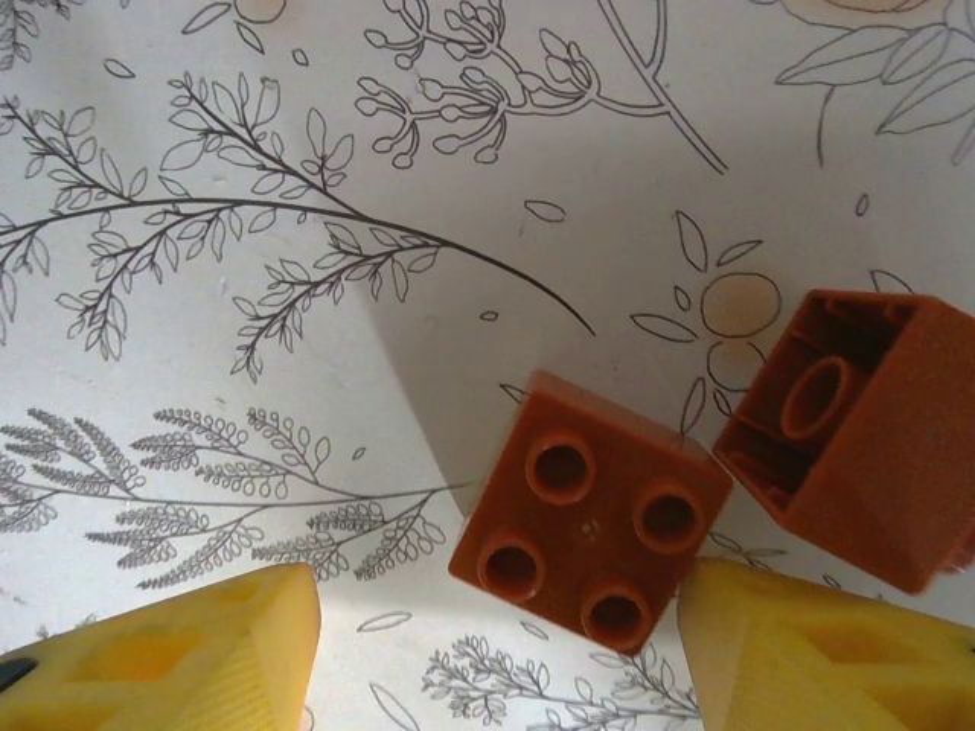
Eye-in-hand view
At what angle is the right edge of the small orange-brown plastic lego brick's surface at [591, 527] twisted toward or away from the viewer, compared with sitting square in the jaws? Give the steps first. Normal (right, down, forward): x=-0.17, y=0.17, z=-0.97
Line between the fingertips: x=1.00, y=-0.02, z=-0.01
Result: Toward by 9 degrees
